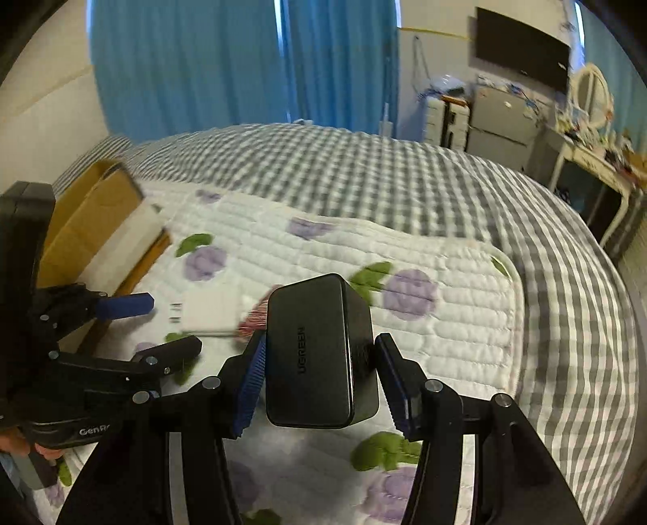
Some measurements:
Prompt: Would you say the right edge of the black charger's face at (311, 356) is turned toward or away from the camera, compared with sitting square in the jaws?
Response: Toward the camera.

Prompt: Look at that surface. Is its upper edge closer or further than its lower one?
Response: Further.

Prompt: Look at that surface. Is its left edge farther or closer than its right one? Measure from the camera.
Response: Farther.

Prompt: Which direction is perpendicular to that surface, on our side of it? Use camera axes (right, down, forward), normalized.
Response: [-0.42, -0.46, -0.78]

